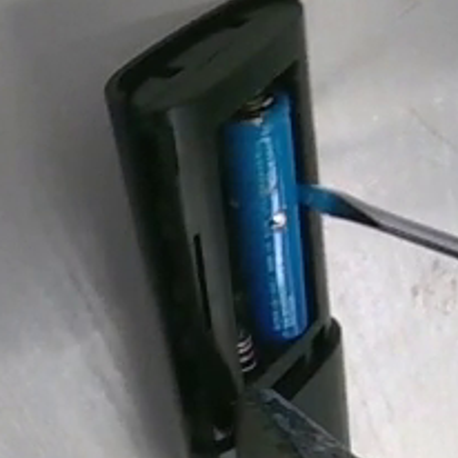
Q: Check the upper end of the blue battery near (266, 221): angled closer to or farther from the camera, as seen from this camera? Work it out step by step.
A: Ends: upper (250, 96); lower (281, 345)
Axis, lower to upper (right, down, forward): [-0.13, -0.84, -0.52]
Result: Closer to the camera
